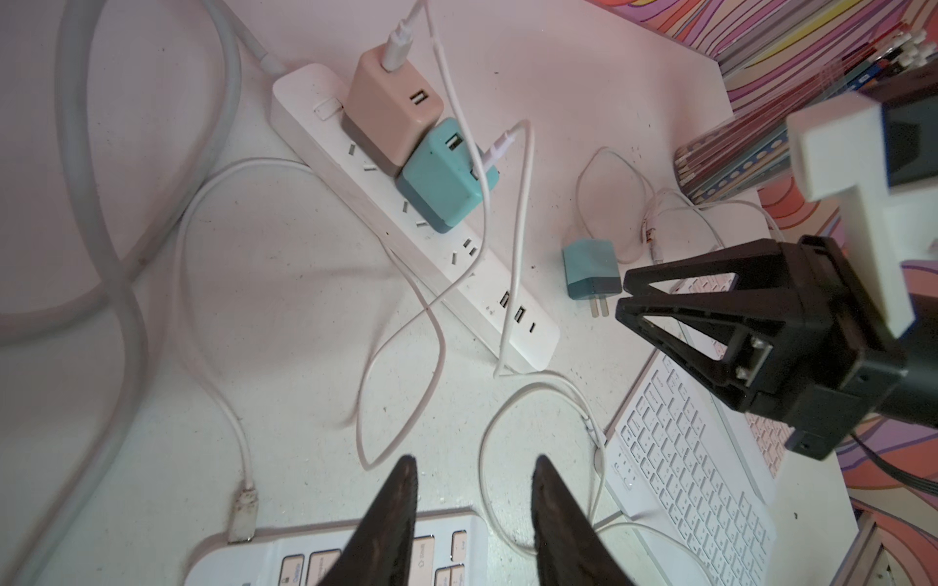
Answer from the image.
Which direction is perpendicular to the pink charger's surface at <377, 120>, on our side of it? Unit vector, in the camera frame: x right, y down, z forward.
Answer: x=-0.45, y=0.66, z=-0.60
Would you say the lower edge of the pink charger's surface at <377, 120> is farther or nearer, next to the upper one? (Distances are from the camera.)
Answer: Farther
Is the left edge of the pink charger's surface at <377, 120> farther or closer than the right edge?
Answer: Farther
